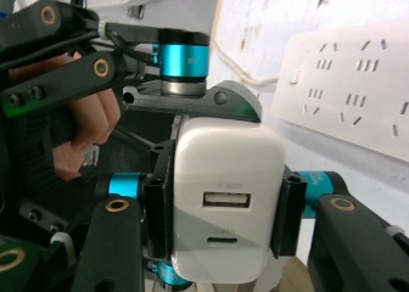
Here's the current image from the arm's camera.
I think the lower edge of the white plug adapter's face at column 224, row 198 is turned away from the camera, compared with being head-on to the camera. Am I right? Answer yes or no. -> Yes
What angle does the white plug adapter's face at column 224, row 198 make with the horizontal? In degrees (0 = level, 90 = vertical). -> 71 degrees
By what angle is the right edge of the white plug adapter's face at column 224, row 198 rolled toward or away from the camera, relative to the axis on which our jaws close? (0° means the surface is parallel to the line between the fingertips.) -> 4 degrees toward
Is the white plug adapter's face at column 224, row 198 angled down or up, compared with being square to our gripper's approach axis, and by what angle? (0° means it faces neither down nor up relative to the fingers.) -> 4 degrees down
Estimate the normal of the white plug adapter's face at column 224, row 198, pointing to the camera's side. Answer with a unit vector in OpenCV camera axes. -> (-0.01, 0.37, -0.93)
